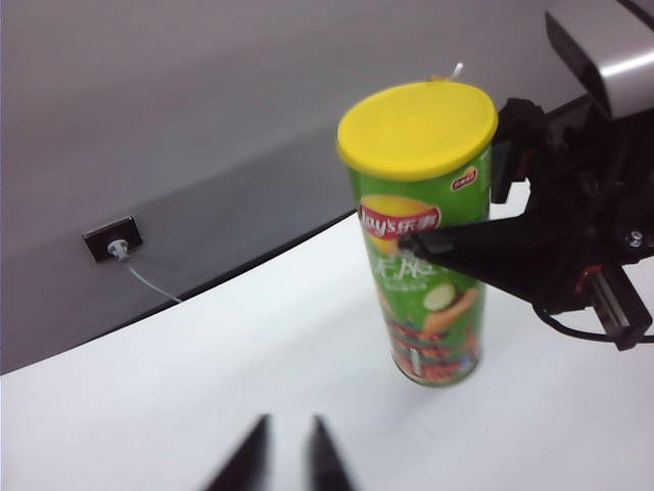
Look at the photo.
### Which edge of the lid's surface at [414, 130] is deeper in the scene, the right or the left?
the left edge

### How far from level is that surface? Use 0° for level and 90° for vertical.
19 degrees

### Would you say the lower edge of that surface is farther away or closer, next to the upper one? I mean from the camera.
closer

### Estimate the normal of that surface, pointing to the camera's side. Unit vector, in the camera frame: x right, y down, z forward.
(-0.21, -0.63, -0.75)

